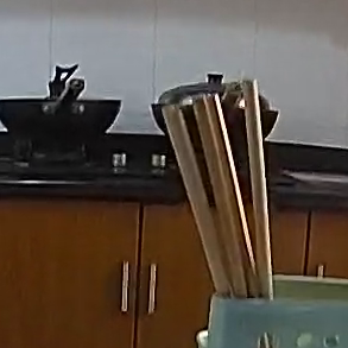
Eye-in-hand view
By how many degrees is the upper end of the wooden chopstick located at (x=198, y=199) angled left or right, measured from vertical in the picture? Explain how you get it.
Ends: upper (x=170, y=103); lower (x=225, y=297)
Result: 16 degrees left
